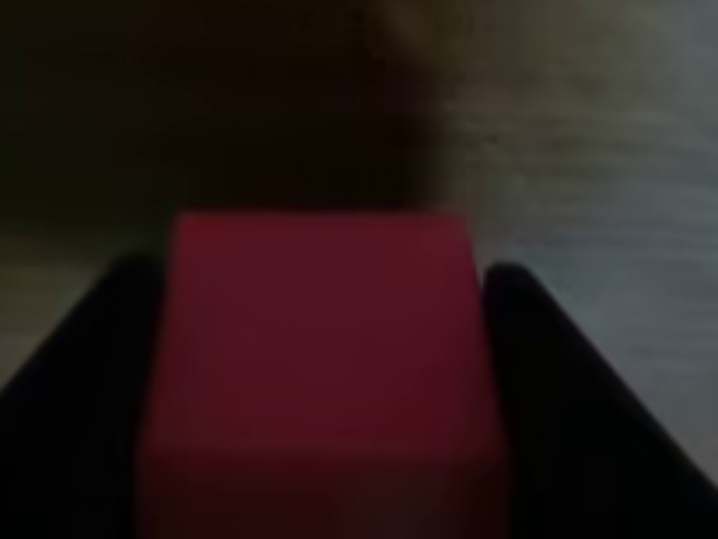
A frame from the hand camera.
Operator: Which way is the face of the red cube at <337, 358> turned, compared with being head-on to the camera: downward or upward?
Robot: Upward
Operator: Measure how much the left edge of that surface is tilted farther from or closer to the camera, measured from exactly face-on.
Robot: 1° closer to the camera
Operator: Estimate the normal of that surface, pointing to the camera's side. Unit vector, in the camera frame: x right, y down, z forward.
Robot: (0.03, -0.72, -0.69)
